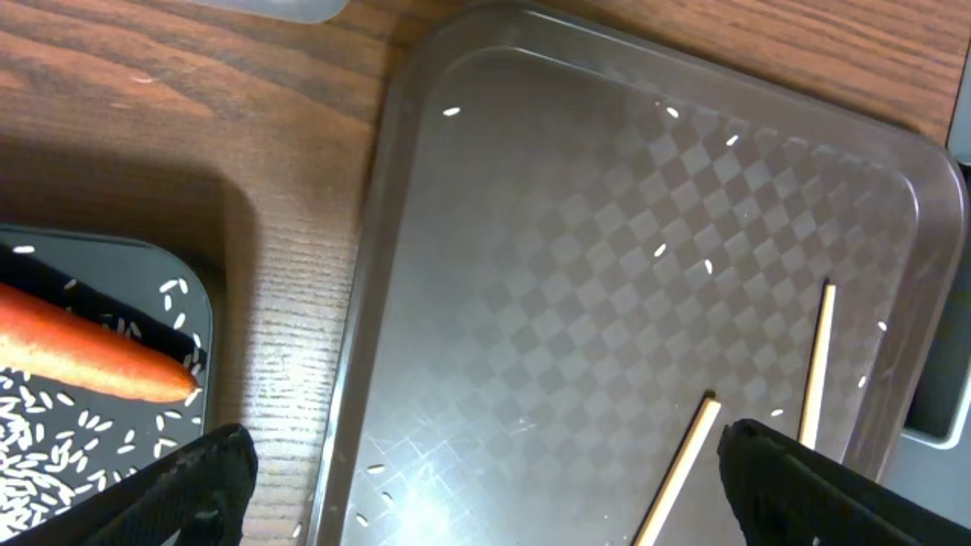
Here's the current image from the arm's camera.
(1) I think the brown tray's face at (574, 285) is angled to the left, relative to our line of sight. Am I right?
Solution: no
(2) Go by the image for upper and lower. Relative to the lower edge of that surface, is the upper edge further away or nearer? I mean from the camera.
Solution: nearer
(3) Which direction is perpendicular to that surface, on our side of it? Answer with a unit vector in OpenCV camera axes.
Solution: [0.20, 0.17, -0.96]
